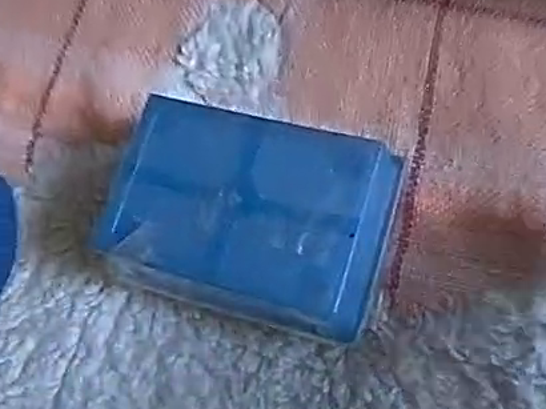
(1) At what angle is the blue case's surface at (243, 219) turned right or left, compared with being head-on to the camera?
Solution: 13 degrees left
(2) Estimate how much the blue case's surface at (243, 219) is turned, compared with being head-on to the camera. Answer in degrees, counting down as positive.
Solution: -15
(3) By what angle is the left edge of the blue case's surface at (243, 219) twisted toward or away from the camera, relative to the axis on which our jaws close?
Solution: 9 degrees away
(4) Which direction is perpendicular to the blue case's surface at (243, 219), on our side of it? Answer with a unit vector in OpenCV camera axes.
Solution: x=-0.19, y=-0.26, z=-0.94
